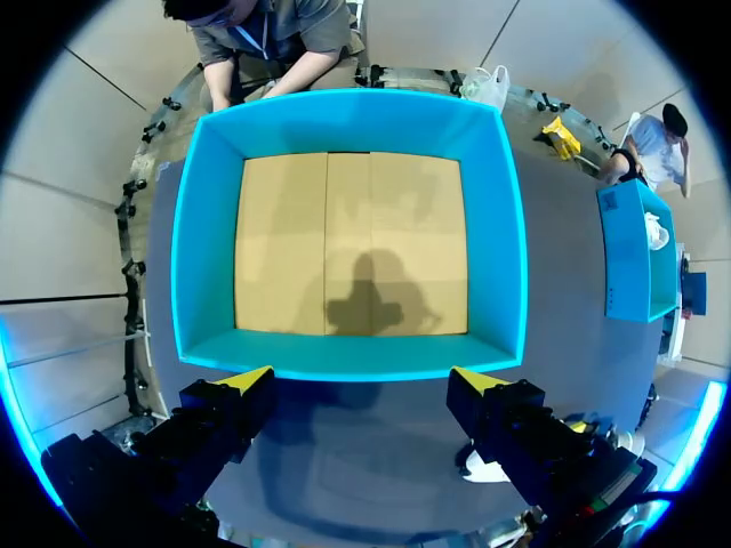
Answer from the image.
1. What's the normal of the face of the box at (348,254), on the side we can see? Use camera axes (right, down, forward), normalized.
[0.01, -0.02, -1.00]
